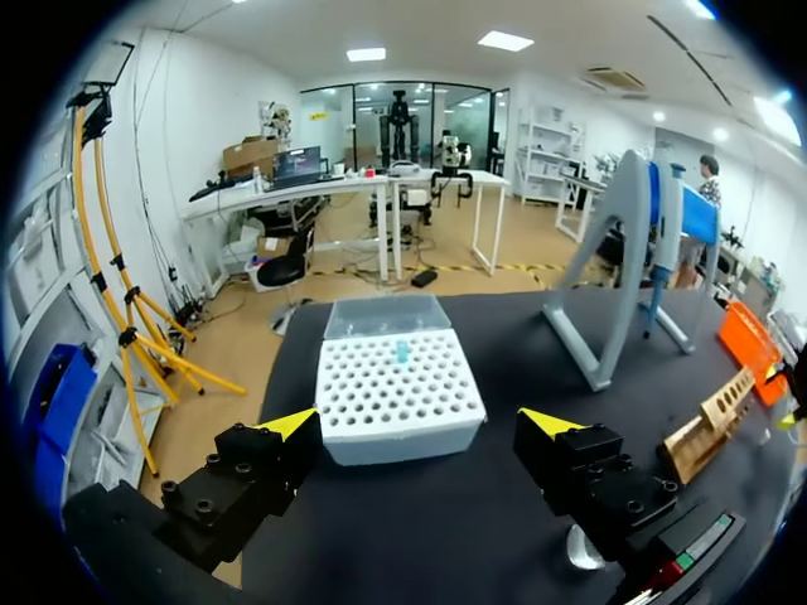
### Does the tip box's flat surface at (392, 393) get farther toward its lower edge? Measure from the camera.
no

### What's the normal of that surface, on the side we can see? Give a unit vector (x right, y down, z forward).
x=0.00, y=-0.81, z=-0.58

